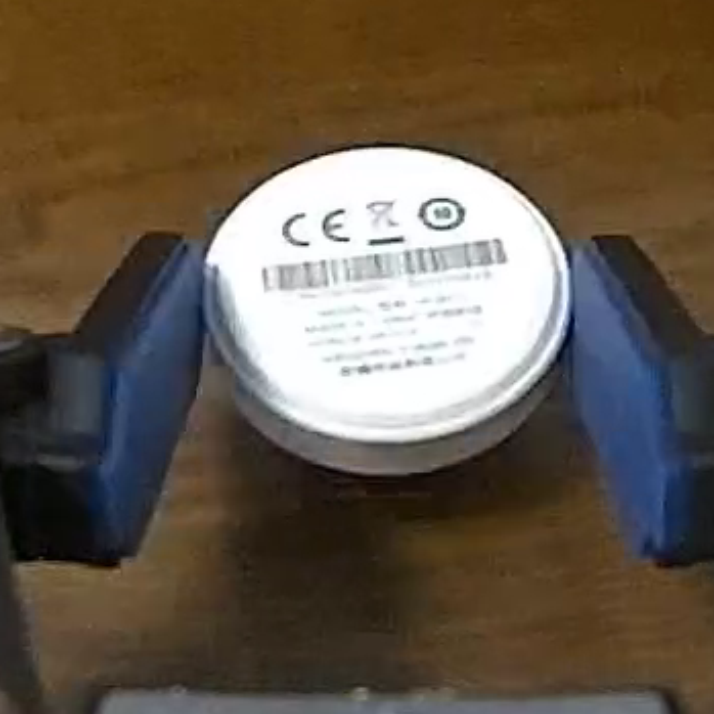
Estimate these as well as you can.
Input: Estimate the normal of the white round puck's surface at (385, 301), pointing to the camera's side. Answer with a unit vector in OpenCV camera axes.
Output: x=-0.06, y=-0.61, z=-0.79
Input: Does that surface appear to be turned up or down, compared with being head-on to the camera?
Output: Up
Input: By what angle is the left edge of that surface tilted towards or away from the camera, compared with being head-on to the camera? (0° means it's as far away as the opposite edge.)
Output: 3° away
